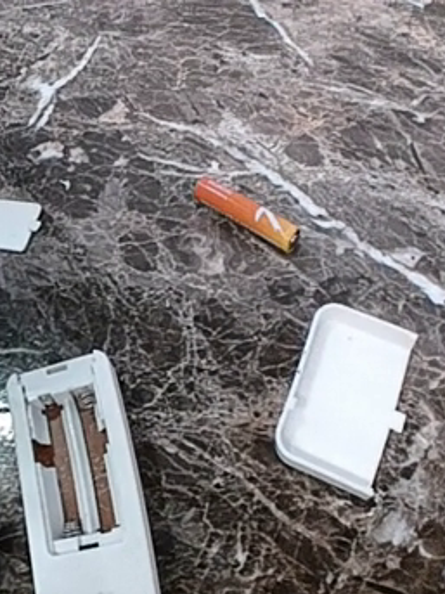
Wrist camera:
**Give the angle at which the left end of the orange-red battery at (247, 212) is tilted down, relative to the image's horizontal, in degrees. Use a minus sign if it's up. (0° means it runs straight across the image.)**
-31

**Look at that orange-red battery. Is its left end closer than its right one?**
no

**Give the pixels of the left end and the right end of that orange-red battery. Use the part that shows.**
(197, 184) and (296, 243)

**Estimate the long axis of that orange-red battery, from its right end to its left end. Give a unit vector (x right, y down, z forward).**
[-0.80, -0.52, 0.31]

